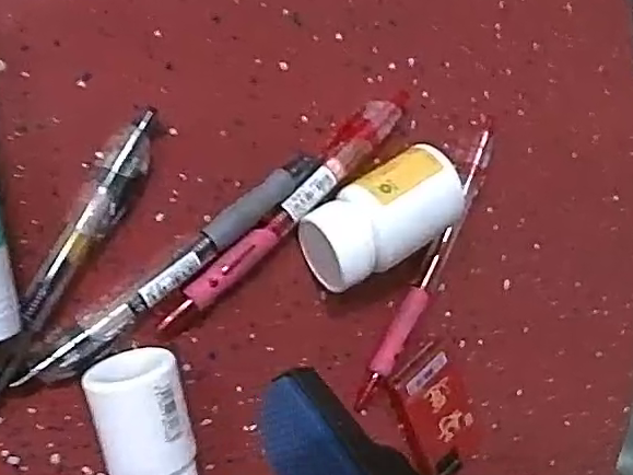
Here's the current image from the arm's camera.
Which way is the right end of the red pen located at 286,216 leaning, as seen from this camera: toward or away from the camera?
away
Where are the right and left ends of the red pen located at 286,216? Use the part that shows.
404,90 and 158,334
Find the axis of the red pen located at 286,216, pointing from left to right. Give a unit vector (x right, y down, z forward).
x=0.66, y=-0.65, z=0.37
